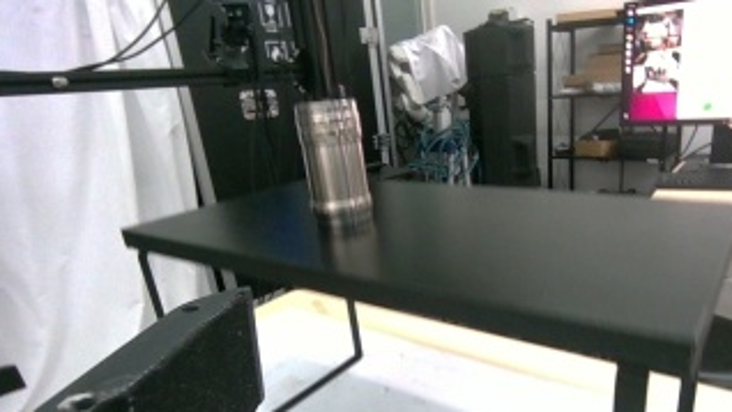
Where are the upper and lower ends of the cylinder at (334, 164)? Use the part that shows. (324, 100) and (342, 224)
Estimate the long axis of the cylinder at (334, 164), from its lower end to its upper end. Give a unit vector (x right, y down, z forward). x=-0.11, y=-0.97, z=-0.19
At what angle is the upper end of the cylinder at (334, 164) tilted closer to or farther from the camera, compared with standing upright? 1° farther
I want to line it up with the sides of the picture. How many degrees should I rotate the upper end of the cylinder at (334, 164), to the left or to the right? turn it 8° right
